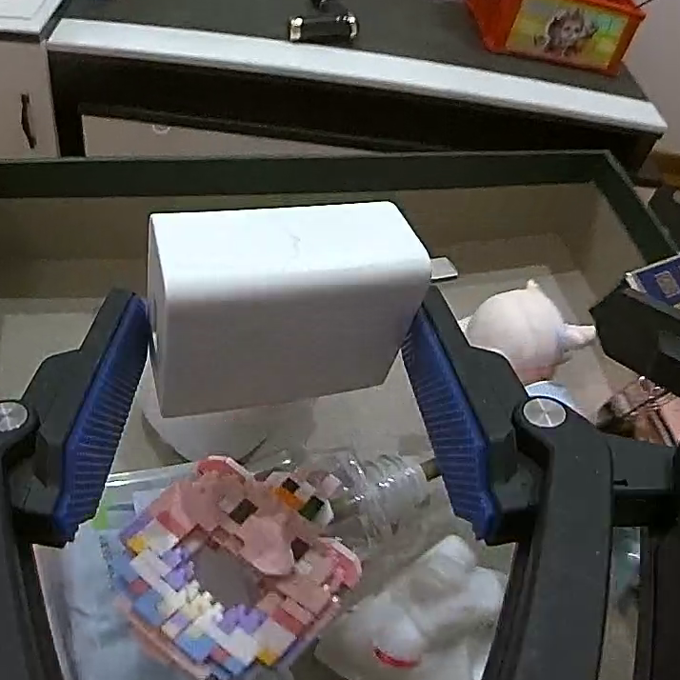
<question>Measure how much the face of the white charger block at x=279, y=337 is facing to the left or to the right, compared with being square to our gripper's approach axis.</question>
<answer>12° to the right</answer>
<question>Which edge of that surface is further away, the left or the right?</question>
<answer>the right edge</answer>
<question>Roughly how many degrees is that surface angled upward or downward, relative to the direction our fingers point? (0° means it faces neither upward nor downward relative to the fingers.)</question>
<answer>23° downward</answer>
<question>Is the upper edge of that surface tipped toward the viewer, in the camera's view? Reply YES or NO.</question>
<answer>YES</answer>
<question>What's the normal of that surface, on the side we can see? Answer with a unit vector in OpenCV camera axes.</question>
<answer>[0.28, 0.81, -0.51]</answer>
